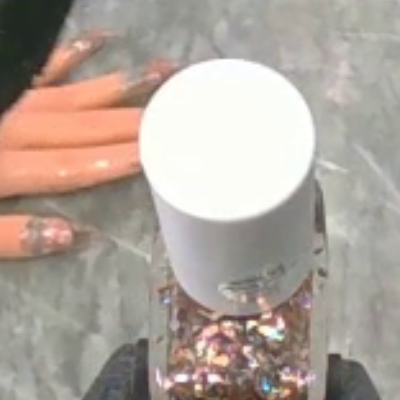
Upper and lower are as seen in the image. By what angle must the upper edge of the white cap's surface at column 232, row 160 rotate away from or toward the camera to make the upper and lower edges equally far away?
turn it 20 deg toward the camera
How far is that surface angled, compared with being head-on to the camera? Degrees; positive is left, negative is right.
0
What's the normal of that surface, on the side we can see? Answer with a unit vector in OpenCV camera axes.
[-0.03, -0.30, -0.95]
